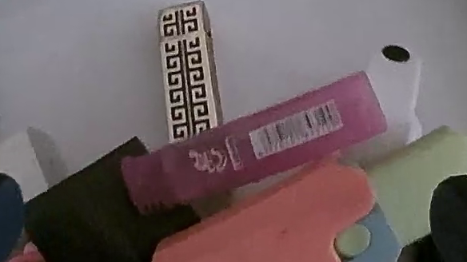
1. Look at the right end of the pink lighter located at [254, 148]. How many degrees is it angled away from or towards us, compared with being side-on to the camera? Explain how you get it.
Ends: right [379, 101]; left [127, 190]
Axis, left to right (right, down, forward): [0.93, -0.33, -0.17]
Result: Towards by 9°.
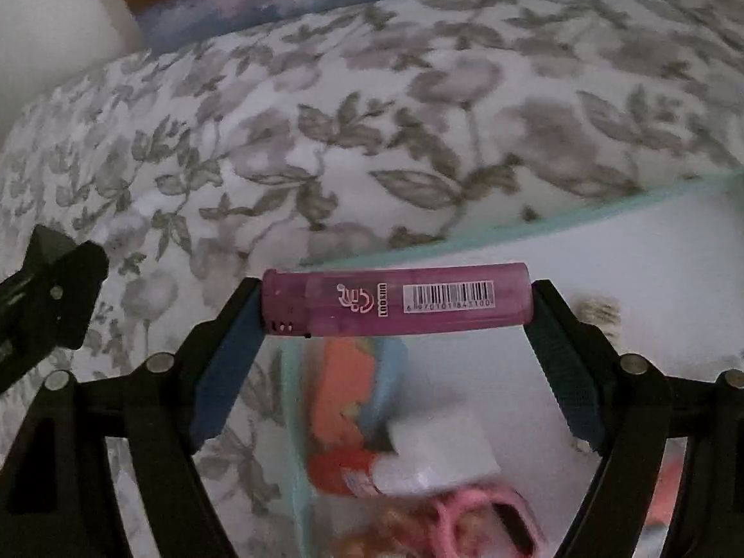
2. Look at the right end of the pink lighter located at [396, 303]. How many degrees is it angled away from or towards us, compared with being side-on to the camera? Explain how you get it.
Ends: right [532, 293]; left [260, 303]
Axis, left to right (right, down, forward): [1.00, -0.02, 0.01]
Result: Away by 5°.
